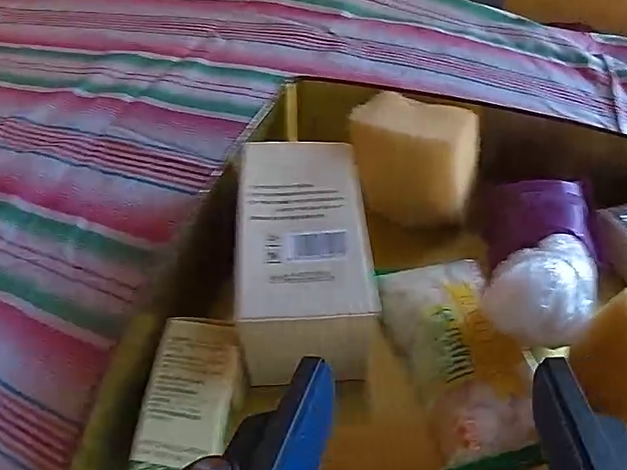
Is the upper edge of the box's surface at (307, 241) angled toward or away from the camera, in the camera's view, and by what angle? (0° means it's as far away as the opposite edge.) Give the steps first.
Normal (right, down, forward): x=0.00, y=-0.66, z=-0.75
Result: 40 deg away.

